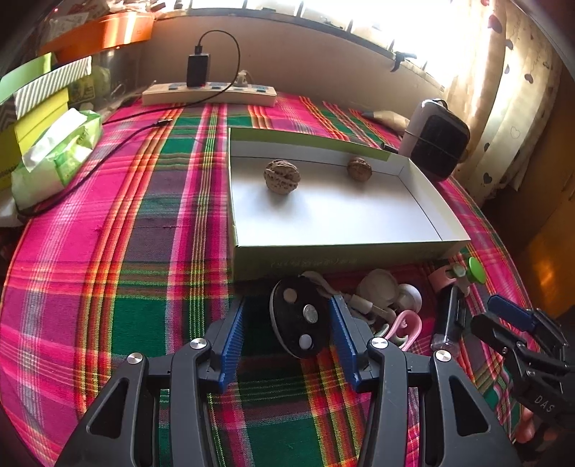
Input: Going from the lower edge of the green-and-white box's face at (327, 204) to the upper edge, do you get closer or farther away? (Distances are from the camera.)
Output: Farther away
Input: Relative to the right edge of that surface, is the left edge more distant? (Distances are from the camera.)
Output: No
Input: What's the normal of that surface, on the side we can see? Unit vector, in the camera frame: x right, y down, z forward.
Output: x=0.24, y=-0.62, z=-0.75
